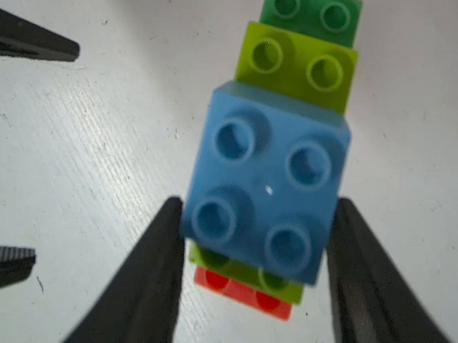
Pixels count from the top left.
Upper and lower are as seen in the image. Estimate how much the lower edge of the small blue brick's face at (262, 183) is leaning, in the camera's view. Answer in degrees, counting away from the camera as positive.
23
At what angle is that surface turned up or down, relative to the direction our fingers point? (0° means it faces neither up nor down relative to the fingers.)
27° up
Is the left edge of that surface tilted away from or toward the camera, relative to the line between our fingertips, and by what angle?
3° away
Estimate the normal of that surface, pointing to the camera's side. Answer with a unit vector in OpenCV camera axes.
x=-0.12, y=0.36, z=-0.92
